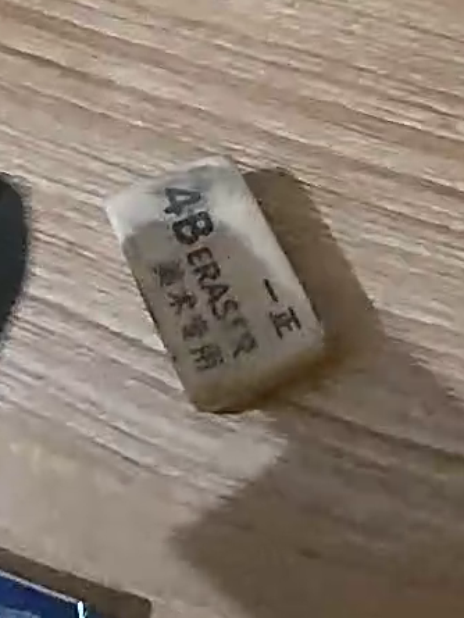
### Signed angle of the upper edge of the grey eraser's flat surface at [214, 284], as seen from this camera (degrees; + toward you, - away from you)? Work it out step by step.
Normal (right, down, forward): x=-0.08, y=-0.28, z=-0.96
Result: -18

